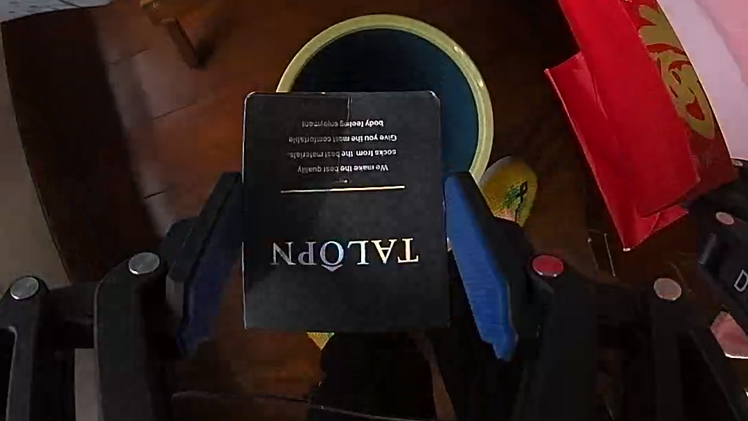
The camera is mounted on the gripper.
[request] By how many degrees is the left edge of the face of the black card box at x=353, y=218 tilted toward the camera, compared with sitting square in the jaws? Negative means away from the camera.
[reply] 4
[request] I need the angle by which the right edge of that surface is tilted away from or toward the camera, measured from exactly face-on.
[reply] 6° away
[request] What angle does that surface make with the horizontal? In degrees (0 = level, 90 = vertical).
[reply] 5°
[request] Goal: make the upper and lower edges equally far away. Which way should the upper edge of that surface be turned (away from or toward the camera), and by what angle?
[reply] turn it 7° away from the camera
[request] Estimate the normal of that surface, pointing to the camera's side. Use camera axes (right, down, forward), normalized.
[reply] [0.16, 0.10, -0.98]
